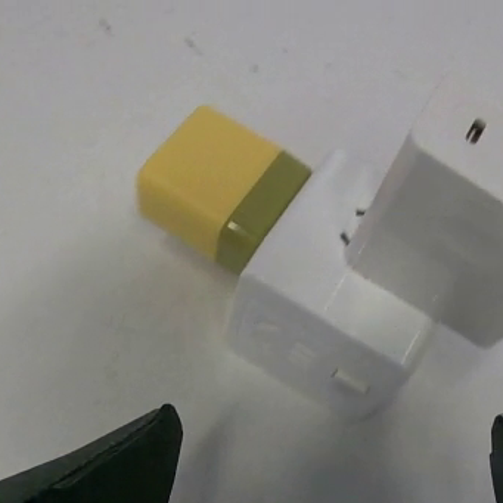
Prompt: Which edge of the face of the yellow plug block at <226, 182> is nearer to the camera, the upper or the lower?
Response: The lower edge.

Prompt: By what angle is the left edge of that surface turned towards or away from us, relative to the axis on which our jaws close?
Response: 14 deg towards us.

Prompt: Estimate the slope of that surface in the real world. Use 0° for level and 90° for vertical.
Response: 4 deg.

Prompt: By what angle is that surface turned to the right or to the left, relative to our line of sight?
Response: 3 deg to the right.

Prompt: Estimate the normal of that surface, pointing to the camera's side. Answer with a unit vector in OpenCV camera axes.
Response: [0.07, -0.50, -0.86]

